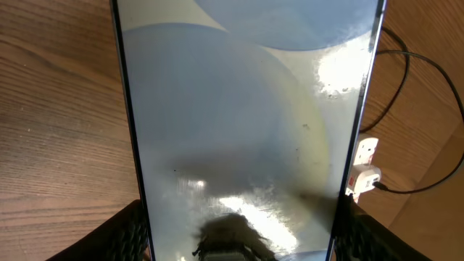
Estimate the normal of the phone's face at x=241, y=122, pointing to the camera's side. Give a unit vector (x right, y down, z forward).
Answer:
x=0.01, y=0.33, z=-0.94
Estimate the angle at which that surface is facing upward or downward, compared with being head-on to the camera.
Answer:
17° down
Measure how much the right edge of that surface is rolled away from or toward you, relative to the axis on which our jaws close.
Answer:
1° away
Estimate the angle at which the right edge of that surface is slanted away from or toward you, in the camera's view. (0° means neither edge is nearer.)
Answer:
3° away
